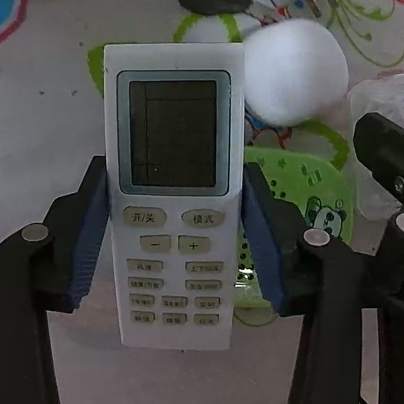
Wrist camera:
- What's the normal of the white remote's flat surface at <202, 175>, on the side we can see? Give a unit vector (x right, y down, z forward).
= [-0.05, 0.34, -0.94]
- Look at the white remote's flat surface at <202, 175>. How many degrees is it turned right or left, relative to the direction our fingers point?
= Left by 9 degrees.
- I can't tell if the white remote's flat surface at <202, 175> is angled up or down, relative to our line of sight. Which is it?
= Down.
